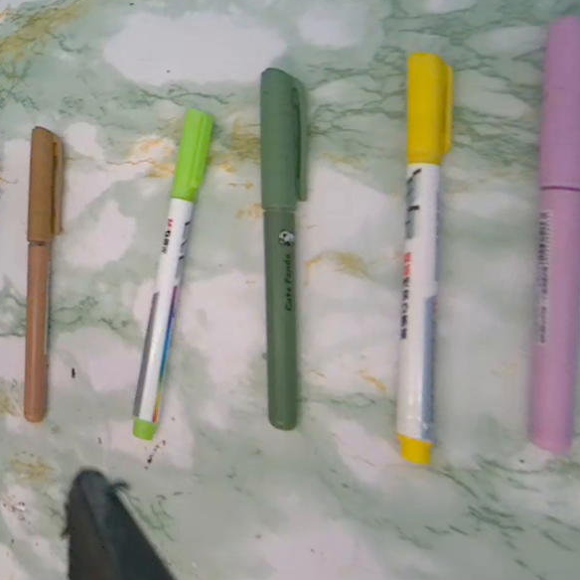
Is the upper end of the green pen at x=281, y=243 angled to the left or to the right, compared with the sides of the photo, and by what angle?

0 degrees

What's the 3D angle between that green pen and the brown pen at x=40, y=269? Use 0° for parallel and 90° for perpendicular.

1 degree

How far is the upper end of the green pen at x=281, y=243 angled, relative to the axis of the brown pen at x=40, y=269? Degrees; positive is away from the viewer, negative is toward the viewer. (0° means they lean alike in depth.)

0

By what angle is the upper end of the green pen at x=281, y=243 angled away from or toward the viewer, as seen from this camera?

7 degrees away from the viewer

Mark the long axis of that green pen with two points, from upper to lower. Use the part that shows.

x=282, y=67 and x=281, y=429

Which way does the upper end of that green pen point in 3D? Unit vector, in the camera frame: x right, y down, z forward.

(0.05, -1.00, 0.06)

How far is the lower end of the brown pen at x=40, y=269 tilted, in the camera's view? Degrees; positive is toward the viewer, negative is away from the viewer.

3

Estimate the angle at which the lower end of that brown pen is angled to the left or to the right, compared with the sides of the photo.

3 degrees to the left

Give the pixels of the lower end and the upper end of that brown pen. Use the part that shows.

x=32, y=422 and x=47, y=127

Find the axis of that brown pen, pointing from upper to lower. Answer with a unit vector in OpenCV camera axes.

(-0.03, 1.00, -0.05)

